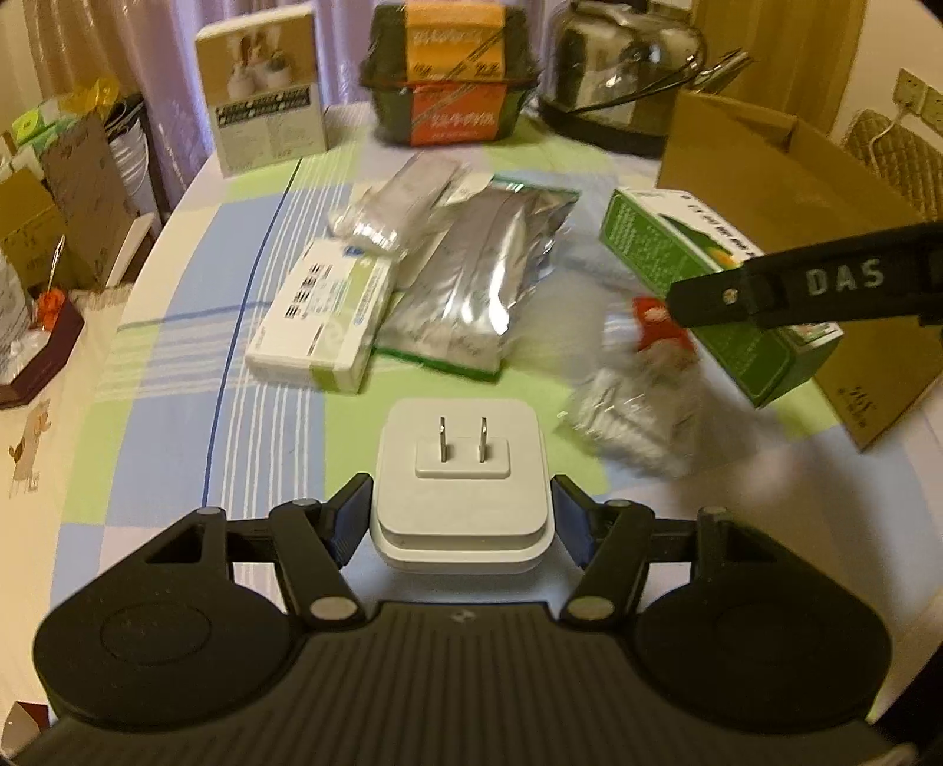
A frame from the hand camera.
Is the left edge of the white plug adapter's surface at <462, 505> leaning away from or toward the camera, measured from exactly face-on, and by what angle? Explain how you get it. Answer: Normal (right, down, forward): (0.02, -0.69, -0.72)
Result: 0°
